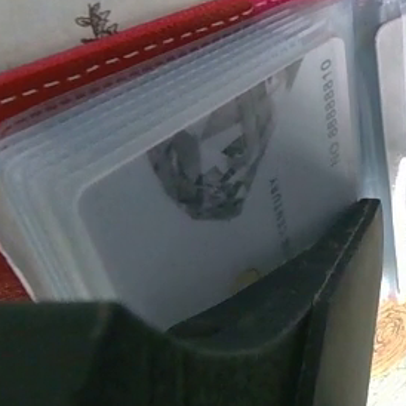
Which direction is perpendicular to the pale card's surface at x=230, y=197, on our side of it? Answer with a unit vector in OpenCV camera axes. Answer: (0.59, 0.41, -0.69)
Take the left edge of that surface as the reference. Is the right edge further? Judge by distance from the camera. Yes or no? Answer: yes
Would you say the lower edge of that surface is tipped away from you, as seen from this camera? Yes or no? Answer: yes
